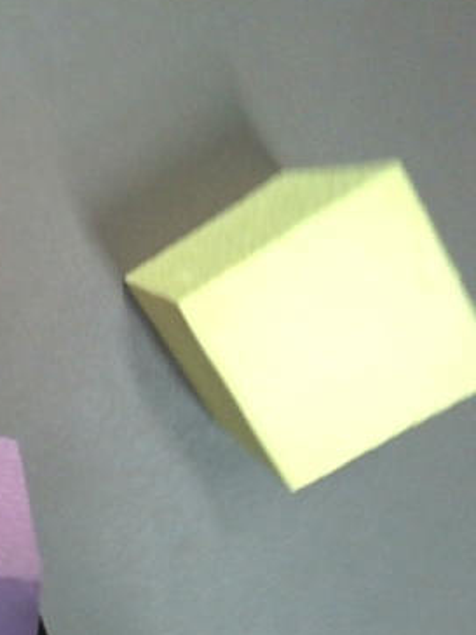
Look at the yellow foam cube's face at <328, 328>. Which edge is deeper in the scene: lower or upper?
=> Lower
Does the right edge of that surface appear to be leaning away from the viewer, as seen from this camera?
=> Yes
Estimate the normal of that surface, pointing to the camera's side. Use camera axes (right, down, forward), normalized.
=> [0.34, 0.19, -0.92]
